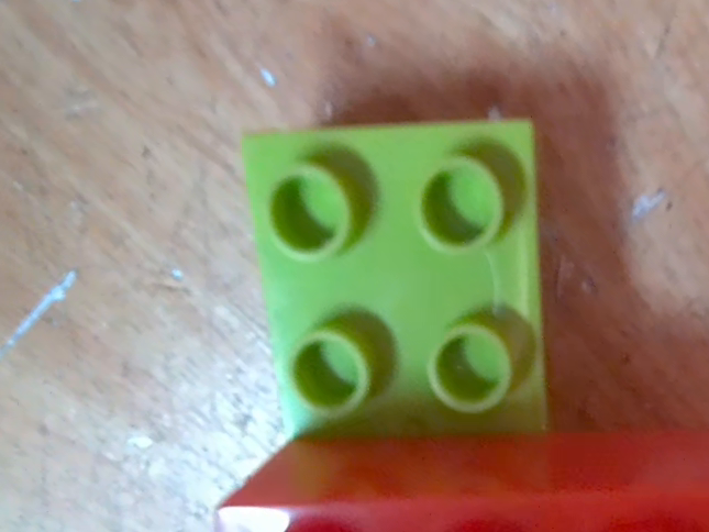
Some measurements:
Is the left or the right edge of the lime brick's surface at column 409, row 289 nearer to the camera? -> Right
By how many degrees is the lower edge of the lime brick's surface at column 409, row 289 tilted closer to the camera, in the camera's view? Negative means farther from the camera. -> -5
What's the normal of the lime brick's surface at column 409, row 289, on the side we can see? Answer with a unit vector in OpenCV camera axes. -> [-0.28, 0.06, -0.96]
